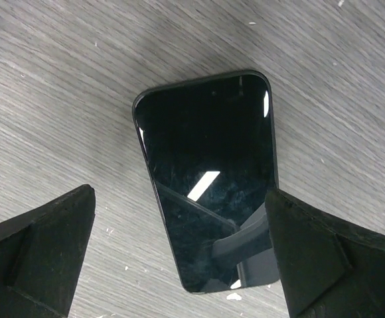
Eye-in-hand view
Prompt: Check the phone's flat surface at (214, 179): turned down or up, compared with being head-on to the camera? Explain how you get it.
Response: Normal (right, down, forward): (0.04, 0.39, -0.92)
Result: Down

